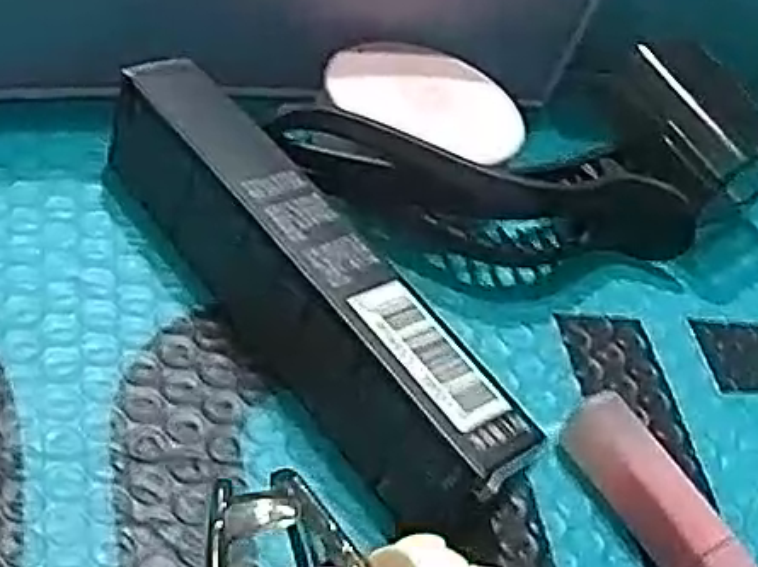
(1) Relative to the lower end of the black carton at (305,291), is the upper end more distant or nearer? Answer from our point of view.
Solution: More distant
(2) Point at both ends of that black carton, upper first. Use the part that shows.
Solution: (117,76) and (490,509)
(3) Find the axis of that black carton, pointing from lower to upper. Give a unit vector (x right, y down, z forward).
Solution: (-0.61, -0.68, 0.41)
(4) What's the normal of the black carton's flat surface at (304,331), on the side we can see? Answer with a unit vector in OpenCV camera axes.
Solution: (-0.70, 0.22, -0.68)
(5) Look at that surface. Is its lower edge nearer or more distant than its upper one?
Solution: More distant
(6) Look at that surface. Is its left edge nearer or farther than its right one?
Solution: Farther
